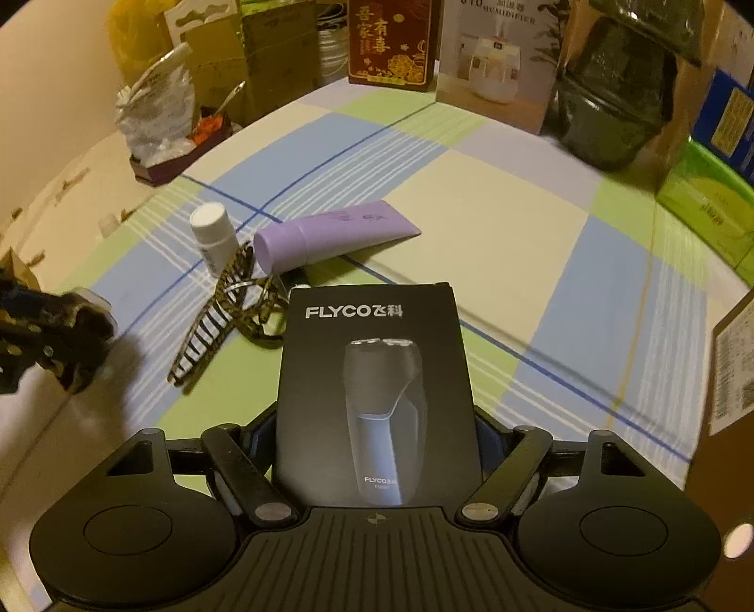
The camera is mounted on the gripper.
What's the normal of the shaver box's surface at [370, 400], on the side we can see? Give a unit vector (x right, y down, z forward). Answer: (-0.01, -0.59, -0.81)
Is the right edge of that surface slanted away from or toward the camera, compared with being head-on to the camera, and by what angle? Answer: toward by 1°
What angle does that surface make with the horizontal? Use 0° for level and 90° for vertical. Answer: 2°
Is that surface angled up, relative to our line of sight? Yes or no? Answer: yes
